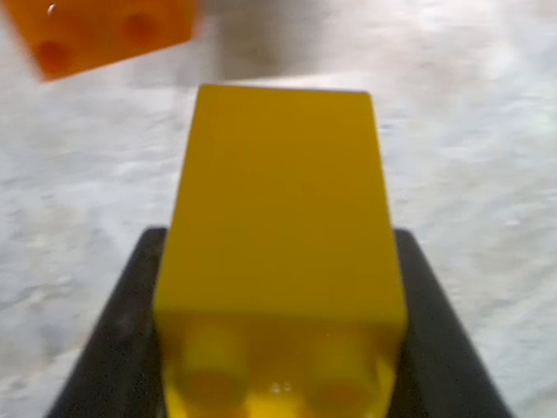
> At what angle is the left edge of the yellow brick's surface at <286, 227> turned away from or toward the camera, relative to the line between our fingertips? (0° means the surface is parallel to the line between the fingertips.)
0°.
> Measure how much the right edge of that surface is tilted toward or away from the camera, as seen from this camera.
0°.
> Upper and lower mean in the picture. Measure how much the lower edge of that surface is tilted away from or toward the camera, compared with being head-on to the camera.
38° toward.
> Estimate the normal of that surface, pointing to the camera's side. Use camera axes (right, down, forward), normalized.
[0.00, -0.63, -0.78]
